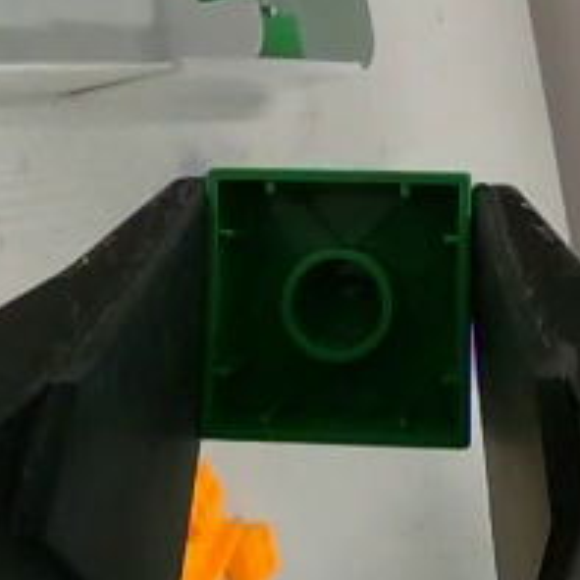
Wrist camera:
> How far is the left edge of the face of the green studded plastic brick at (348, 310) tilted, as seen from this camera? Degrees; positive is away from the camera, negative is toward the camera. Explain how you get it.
Normal (right, down, forward): x=-0.12, y=0.09, z=-0.99
Result: 4
